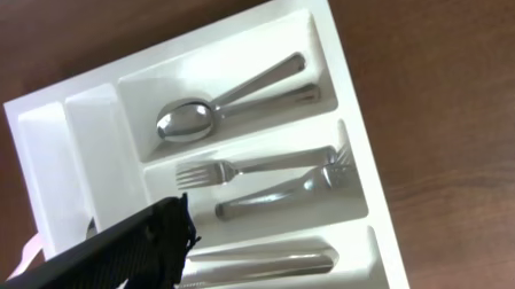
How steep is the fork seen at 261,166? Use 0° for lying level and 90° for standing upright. 3°
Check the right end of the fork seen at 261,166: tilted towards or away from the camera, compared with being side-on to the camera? Towards the camera
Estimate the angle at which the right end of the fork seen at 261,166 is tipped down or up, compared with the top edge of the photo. Up by 9°
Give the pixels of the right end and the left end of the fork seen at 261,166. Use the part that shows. 336,154 and 176,179
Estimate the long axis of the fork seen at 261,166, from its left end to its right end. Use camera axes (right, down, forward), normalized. [0.86, -0.13, -0.48]
